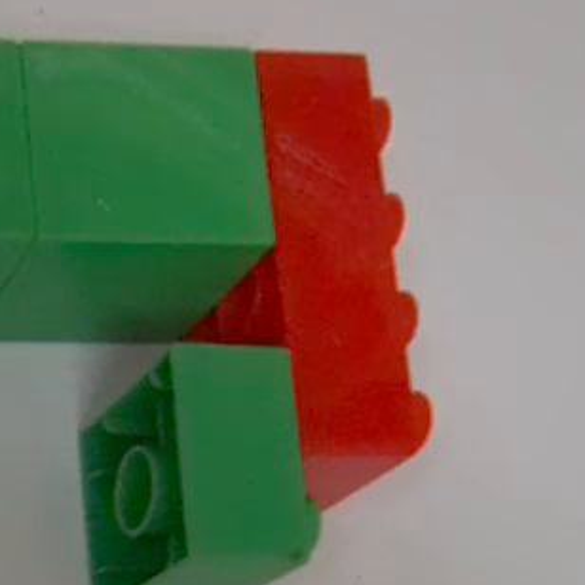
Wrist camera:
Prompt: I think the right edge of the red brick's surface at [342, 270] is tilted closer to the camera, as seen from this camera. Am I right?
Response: Nope.

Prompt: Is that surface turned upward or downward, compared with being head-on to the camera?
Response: Up.

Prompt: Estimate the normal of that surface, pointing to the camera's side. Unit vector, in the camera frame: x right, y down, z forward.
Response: x=0.50, y=-0.47, z=-0.73

